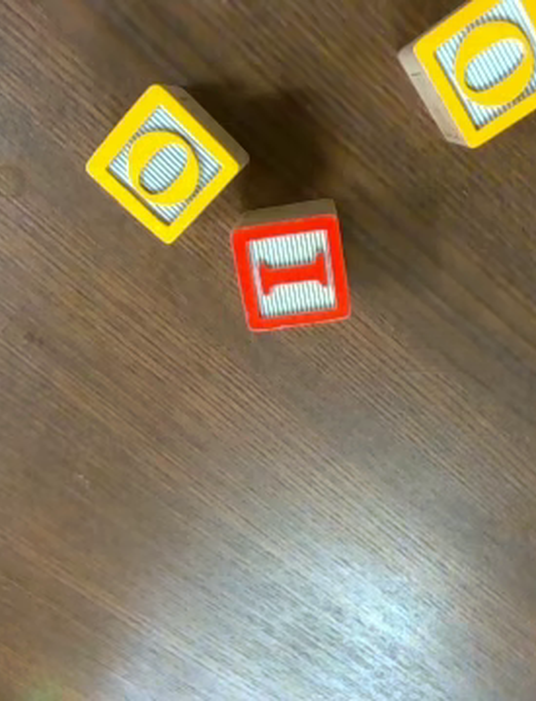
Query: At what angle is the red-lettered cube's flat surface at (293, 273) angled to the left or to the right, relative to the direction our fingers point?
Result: 3 degrees left
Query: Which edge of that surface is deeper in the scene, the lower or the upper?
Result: Lower
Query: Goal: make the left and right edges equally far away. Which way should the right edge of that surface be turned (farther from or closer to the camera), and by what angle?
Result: Turn it 2 degrees farther from the camera
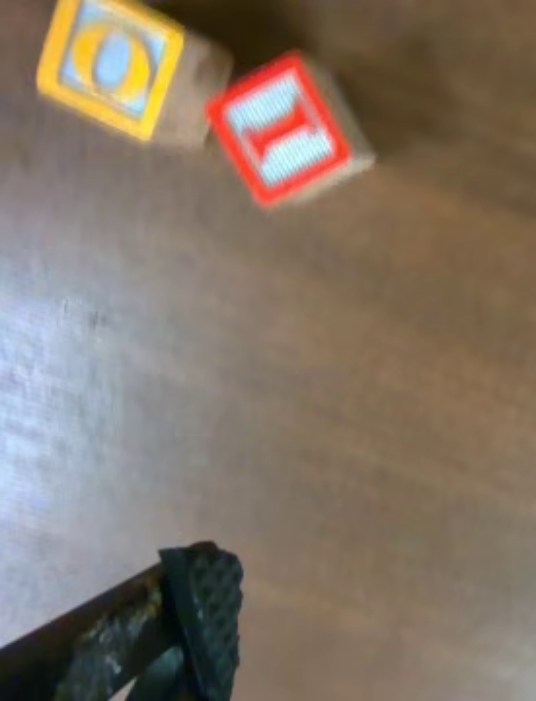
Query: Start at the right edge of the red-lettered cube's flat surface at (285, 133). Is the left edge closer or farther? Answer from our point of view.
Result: Farther
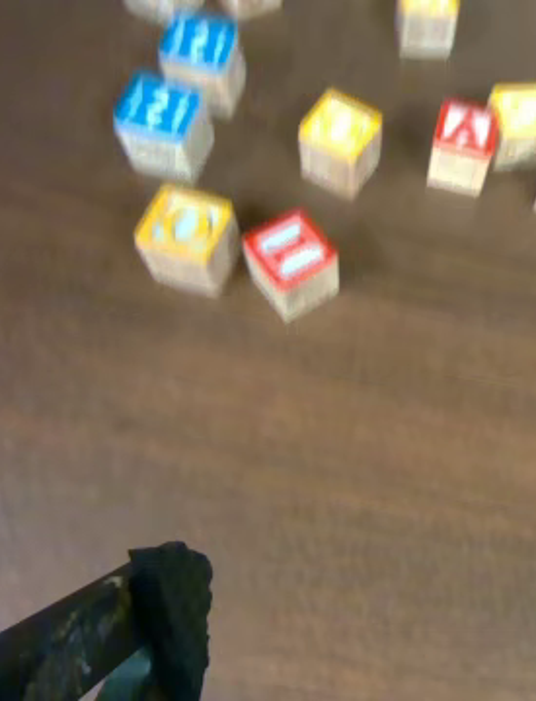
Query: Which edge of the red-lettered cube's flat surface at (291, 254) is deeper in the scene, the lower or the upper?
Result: Upper
